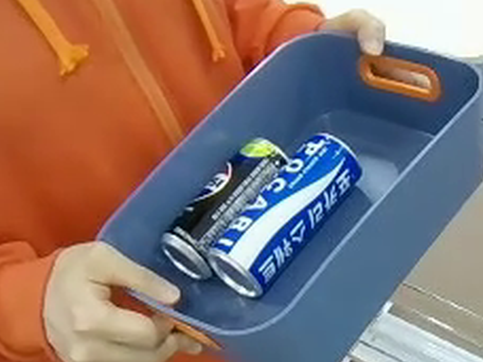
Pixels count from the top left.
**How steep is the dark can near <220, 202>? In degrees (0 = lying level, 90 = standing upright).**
2 degrees

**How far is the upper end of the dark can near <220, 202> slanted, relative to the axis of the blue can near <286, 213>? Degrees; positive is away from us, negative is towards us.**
-3

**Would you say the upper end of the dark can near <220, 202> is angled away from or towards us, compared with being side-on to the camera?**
Away from us

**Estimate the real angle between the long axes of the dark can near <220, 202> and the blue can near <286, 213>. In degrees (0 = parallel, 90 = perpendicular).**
3 degrees

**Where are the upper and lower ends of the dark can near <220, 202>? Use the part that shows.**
<274, 143> and <168, 261>

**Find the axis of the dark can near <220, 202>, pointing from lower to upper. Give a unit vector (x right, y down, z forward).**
[0.63, -0.69, 0.35]

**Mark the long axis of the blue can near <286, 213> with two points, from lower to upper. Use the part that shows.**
<225, 282> and <348, 147>

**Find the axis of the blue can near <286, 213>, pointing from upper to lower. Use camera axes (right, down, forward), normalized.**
[-0.64, 0.66, -0.39]

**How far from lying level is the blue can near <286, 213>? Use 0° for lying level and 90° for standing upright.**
1 degree

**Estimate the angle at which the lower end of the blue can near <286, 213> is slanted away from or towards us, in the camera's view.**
24 degrees towards us

